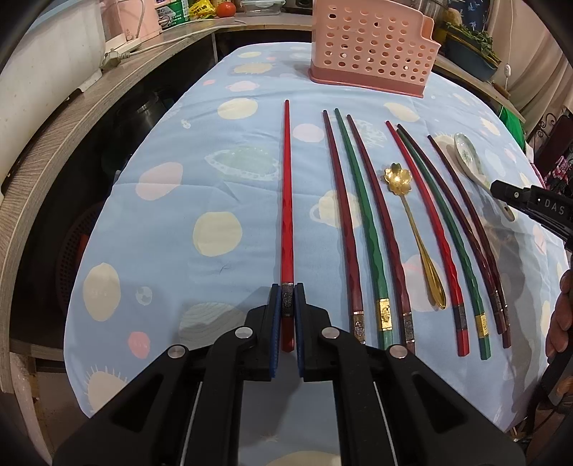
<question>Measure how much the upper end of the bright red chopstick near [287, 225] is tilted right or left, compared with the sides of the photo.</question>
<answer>0 degrees.</answer>
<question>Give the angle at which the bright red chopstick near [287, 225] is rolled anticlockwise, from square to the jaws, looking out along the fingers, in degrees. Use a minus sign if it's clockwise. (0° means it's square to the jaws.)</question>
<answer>0</answer>
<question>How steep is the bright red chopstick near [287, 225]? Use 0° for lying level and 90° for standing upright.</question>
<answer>1 degree.</answer>
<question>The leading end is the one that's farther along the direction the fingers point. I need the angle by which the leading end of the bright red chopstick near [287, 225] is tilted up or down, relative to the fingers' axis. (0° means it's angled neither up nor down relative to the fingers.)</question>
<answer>47 degrees up.</answer>
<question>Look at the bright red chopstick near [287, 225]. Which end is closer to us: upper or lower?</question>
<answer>Lower.</answer>
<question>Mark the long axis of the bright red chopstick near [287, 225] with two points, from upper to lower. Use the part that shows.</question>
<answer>[287, 100] and [287, 351]</answer>
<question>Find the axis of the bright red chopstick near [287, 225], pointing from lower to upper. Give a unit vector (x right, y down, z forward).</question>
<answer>(0.00, -0.89, 0.46)</answer>
